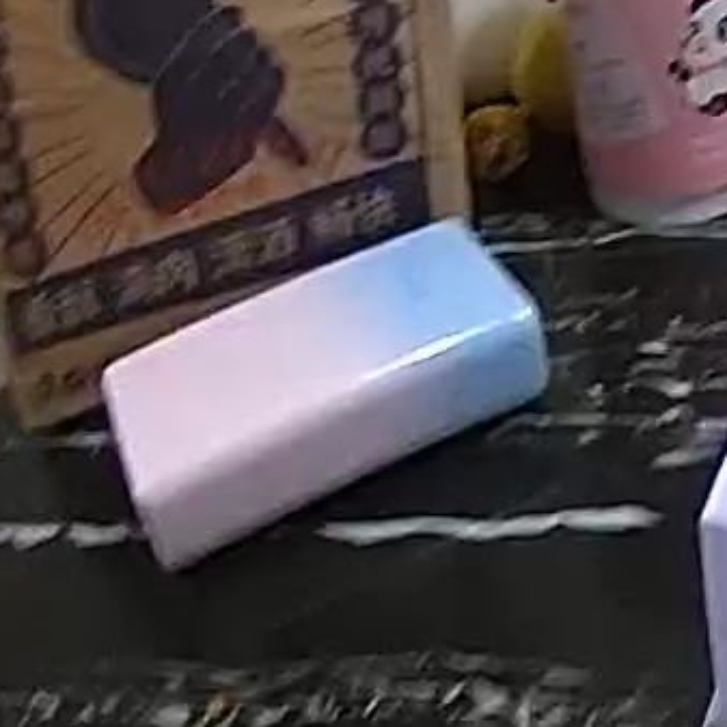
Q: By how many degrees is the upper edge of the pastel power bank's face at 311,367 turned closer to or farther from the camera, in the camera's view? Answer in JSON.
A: {"direction": "farther", "degrees": 54}
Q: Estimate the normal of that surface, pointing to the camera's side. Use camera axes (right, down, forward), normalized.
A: (-0.22, -0.79, -0.58)
